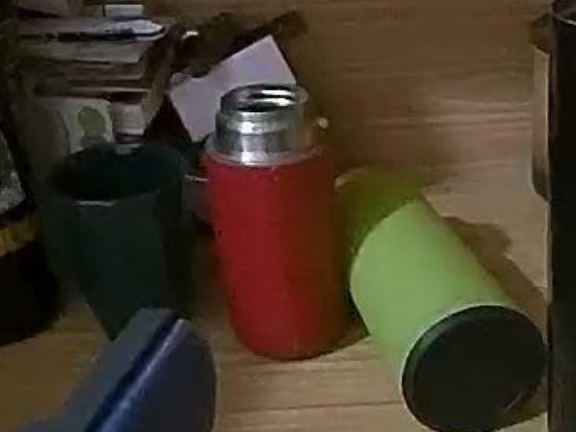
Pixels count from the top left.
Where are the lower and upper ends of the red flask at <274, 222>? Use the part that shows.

<294, 359> and <258, 84>

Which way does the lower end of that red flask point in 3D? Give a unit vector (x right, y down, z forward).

[0.10, 0.92, 0.38]

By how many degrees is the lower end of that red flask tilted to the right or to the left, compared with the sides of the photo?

Right by 7°.

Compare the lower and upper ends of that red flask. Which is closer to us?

Upper.

